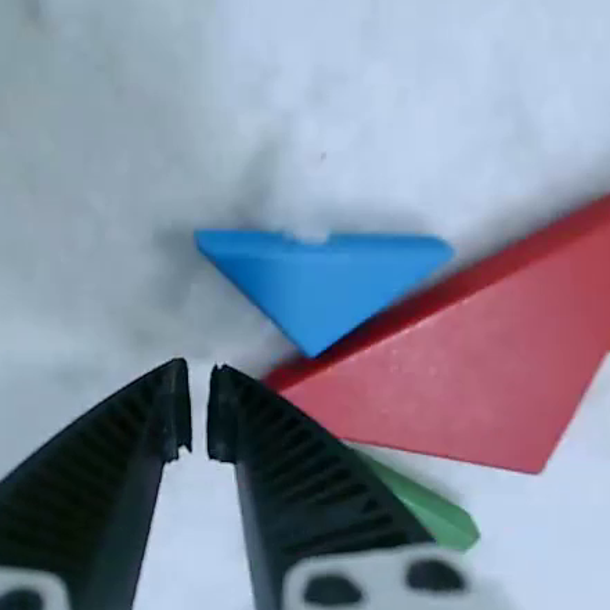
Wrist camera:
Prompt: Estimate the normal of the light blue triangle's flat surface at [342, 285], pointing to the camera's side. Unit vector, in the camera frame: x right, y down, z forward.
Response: [0.20, 0.44, -0.87]

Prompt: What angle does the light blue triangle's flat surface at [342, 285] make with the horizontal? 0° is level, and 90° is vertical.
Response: 6°.

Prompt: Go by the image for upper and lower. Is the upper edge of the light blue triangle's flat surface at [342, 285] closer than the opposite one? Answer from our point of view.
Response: Yep.

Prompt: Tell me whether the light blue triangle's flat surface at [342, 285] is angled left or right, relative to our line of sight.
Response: Right.

